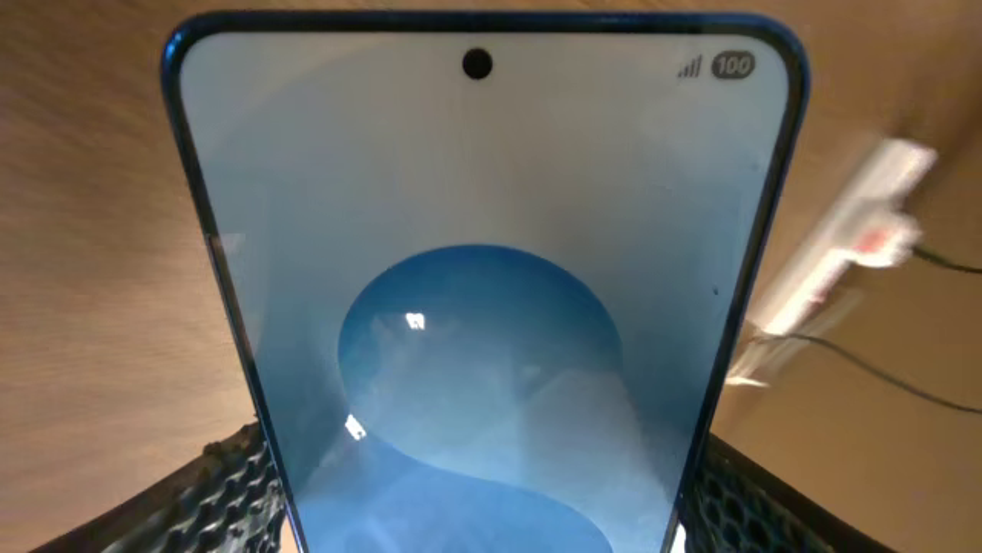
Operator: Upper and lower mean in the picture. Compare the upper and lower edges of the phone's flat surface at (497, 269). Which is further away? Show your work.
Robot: Normal (right, down, forward): (-0.03, 0.43, -0.90)
Result: Lower.
